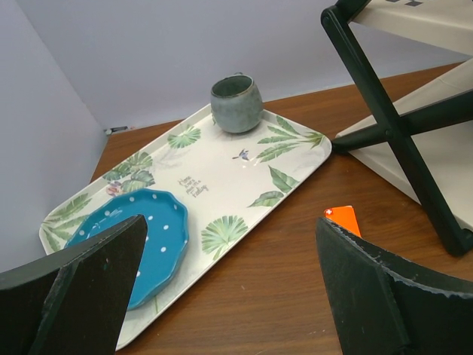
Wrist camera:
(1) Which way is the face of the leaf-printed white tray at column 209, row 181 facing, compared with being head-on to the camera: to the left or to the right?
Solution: to the left
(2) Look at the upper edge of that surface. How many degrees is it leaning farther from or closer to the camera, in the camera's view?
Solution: farther from the camera by 44 deg
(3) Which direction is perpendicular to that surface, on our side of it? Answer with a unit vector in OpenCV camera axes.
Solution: (-0.23, -0.67, -0.70)
